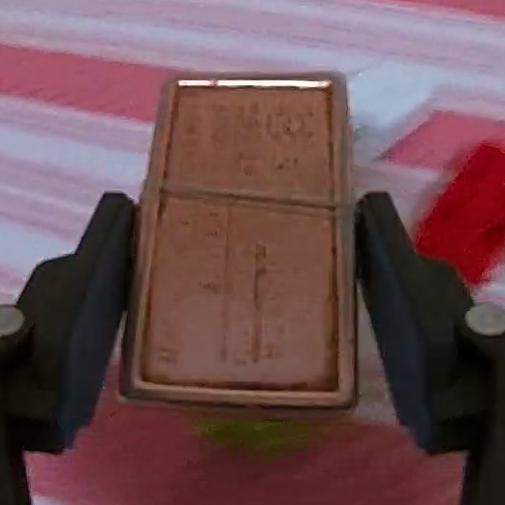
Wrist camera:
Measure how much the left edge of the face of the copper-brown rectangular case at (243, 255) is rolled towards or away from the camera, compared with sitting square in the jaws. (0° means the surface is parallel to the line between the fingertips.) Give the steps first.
Normal (right, down, forward): [-0.04, -0.38, -0.92]
Line between the fingertips: [1.00, 0.00, 0.03]
Result: away from the camera by 4 deg
